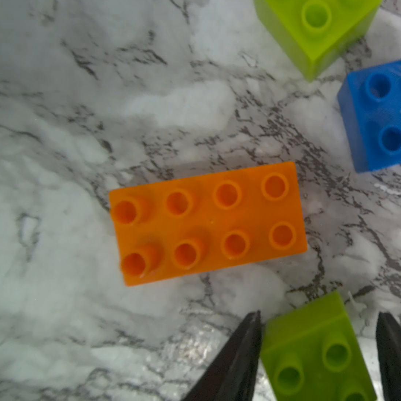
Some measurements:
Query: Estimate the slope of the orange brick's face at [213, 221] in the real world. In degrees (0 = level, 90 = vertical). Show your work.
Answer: Normal (right, down, forward): (-0.36, 0.08, -0.93)
Up: (-0.33, 0.09, -0.94)
Result: 2°
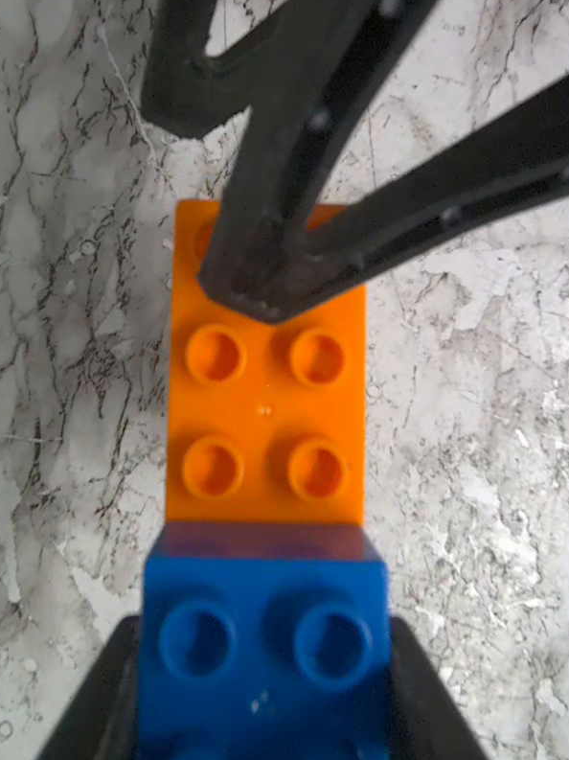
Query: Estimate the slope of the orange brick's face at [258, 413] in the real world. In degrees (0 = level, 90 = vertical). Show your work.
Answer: Normal (right, down, forward): (0.09, -0.03, -1.00)
Up: (0.09, 0.06, -0.99)
Result: 5°
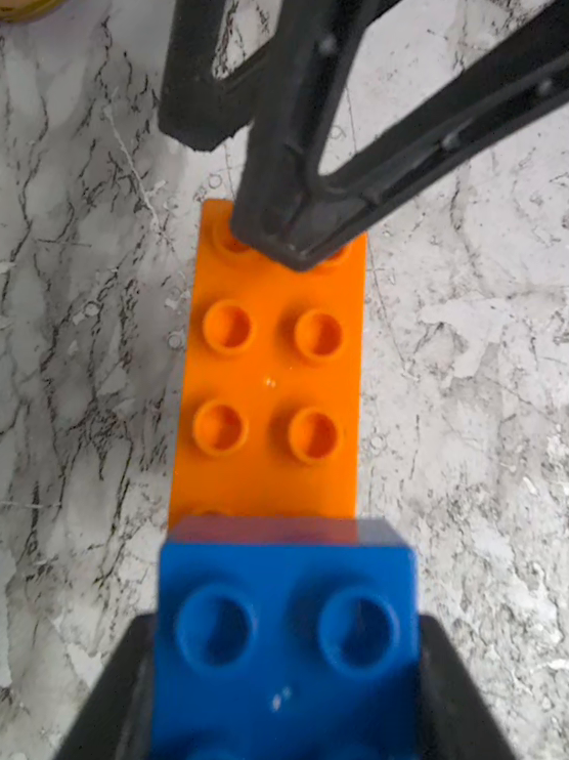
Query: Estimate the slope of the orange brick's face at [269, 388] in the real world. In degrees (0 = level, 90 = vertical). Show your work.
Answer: Normal (right, down, forward): (0.01, -0.22, -0.97)
Up: (0.07, -0.11, -0.99)
Result: 8°
